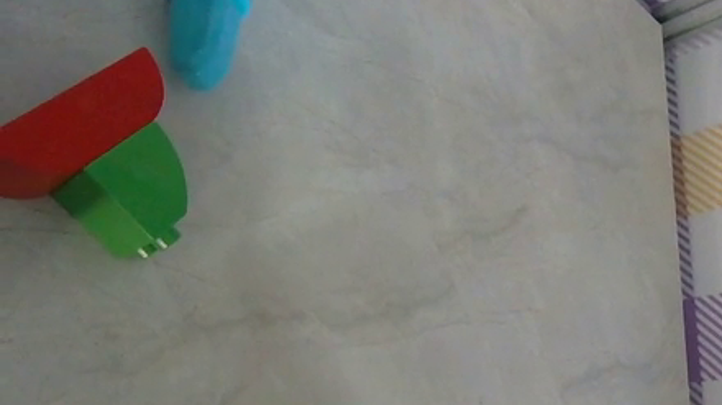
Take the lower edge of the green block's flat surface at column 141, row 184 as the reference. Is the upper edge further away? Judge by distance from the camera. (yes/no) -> yes
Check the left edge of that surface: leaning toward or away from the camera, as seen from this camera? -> toward the camera
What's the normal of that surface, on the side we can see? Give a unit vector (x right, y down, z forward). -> x=0.63, y=-0.25, z=-0.74
